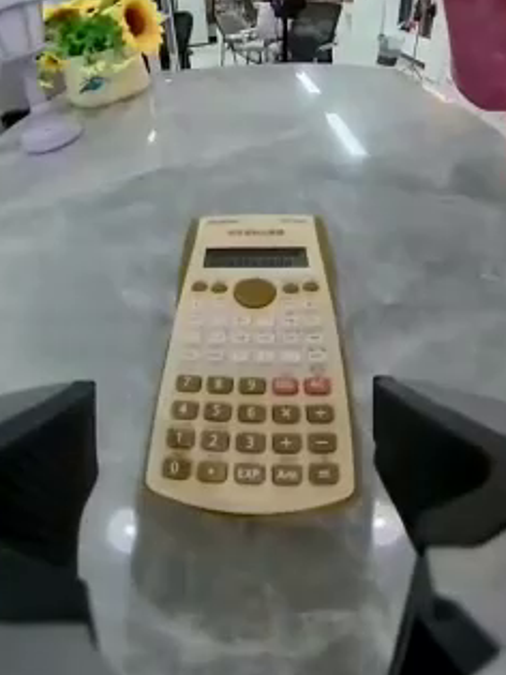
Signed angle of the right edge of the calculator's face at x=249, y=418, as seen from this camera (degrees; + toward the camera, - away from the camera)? 1
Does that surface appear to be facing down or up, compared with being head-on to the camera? up
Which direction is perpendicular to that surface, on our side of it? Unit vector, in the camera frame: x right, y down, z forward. [-0.01, -0.49, -0.87]
